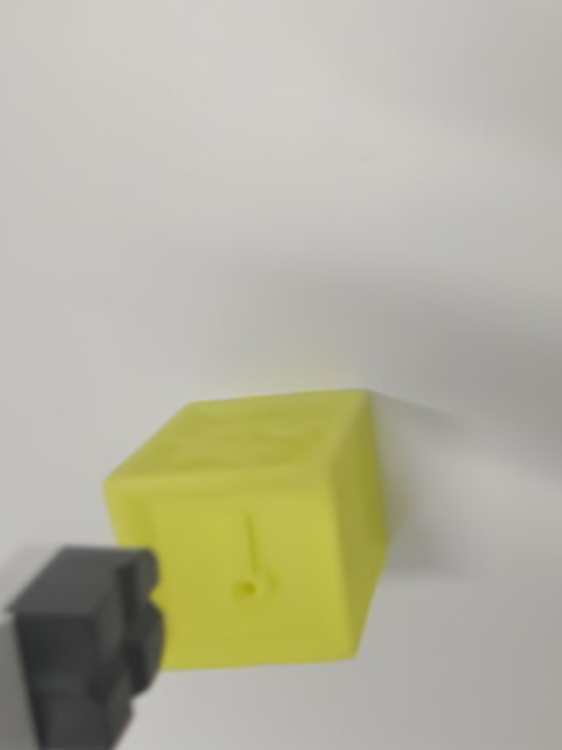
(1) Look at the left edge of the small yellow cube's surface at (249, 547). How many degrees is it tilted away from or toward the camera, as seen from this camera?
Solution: 21° away
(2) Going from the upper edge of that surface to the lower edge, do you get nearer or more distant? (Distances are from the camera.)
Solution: More distant
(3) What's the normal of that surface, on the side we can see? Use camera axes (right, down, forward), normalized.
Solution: [-0.30, 0.30, -0.90]
